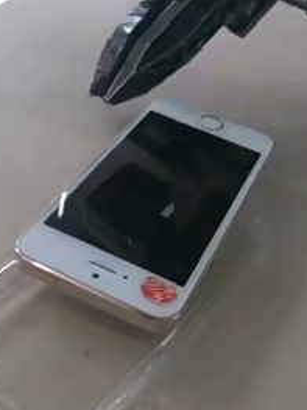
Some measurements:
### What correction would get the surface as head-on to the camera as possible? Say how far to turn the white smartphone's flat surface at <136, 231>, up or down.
Turn it 45° down

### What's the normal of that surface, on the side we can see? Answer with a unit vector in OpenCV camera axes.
(0.12, -0.73, -0.67)

